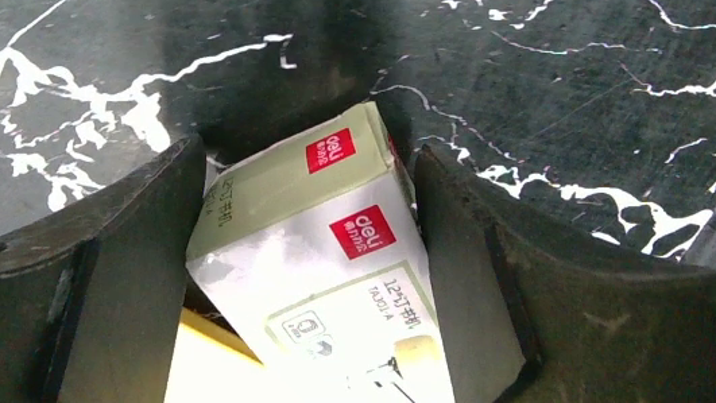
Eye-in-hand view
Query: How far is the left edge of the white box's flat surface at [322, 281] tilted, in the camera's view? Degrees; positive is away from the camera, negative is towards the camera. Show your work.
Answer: Normal (right, down, forward): x=0.08, y=0.61, z=-0.79
Result: -2
